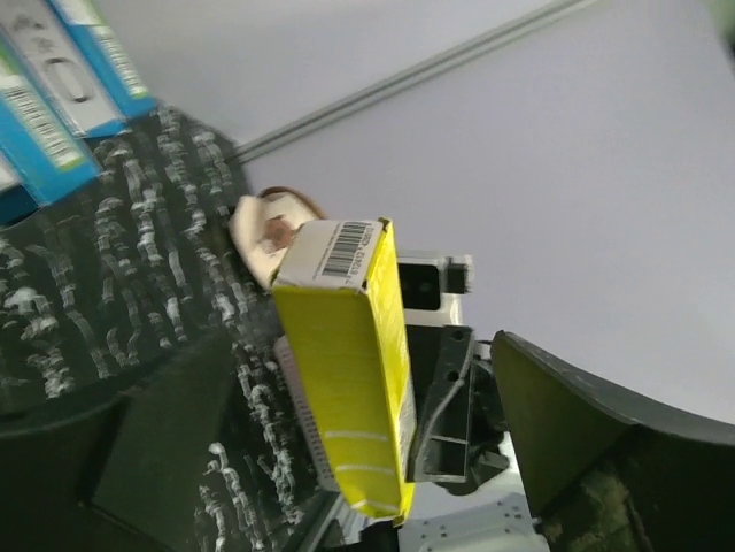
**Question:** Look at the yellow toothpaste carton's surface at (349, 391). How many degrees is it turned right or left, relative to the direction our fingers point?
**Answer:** left by 8 degrees

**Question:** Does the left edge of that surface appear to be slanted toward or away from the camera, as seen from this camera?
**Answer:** away from the camera

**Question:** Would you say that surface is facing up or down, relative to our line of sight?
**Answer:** down

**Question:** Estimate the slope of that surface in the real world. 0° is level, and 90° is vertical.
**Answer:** 78 degrees

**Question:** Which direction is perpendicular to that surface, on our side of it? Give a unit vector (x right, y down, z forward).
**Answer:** (-0.15, 0.64, -0.75)

